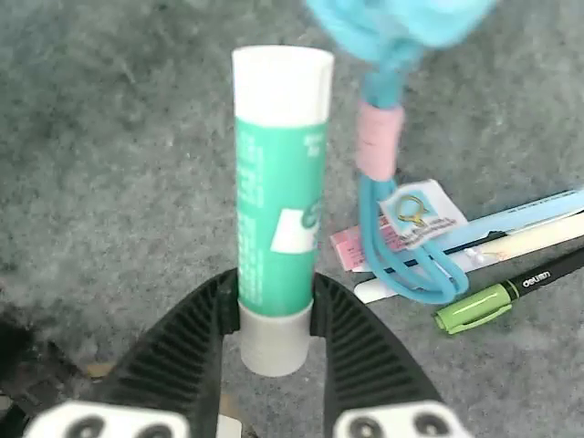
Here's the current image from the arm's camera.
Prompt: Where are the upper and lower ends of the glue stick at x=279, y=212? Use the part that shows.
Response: x=284, y=45 and x=273, y=376

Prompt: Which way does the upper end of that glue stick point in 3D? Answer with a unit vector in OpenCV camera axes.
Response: [0.05, -0.84, -0.54]

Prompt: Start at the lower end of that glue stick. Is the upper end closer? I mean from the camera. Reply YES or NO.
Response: YES

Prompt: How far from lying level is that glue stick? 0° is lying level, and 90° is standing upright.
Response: 18 degrees.

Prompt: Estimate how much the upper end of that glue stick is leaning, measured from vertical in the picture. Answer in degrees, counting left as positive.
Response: -2

